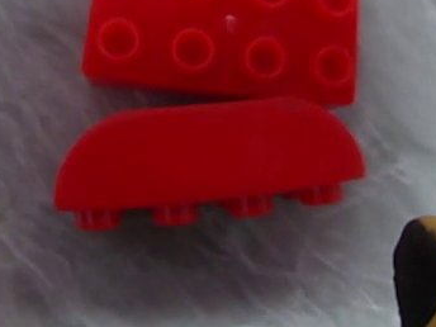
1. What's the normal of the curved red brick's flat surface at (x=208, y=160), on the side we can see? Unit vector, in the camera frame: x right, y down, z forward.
[0.14, 0.07, -0.99]
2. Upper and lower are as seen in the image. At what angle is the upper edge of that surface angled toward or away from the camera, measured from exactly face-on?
4° toward
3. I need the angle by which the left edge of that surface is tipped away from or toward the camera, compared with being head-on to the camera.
7° toward
